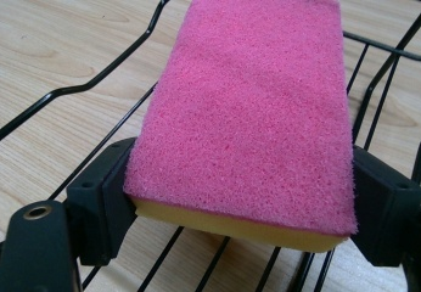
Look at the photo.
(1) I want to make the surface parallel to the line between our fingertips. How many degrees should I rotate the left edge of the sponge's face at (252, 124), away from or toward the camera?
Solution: Turn it 2° toward the camera.
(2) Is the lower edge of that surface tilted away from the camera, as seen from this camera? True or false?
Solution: False.
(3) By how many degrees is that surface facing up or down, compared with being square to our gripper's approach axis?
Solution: 45° up.
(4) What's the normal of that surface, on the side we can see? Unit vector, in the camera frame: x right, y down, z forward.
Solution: x=-0.02, y=-0.45, z=-0.89
